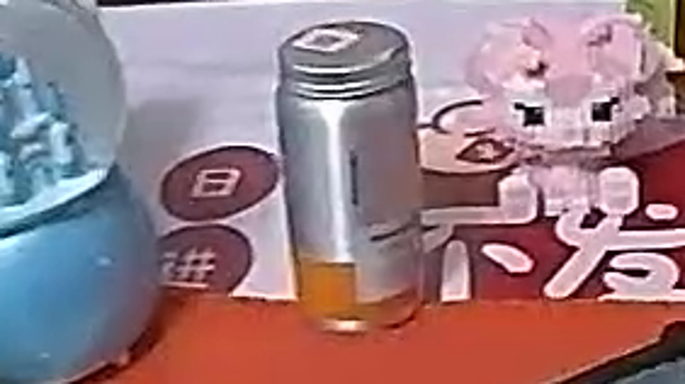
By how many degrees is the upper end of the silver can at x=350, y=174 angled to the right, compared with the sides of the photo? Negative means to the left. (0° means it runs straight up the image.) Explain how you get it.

Ends: upper x=339, y=22; lower x=363, y=327
Result: -4

